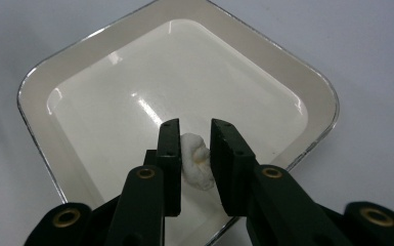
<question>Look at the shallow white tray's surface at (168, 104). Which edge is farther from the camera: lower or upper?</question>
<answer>Upper</answer>
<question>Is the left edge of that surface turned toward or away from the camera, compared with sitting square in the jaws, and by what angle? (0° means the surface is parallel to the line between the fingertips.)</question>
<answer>Away by 5 degrees</answer>
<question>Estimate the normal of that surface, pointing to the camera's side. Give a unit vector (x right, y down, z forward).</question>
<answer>[0.00, -0.50, -0.87]</answer>
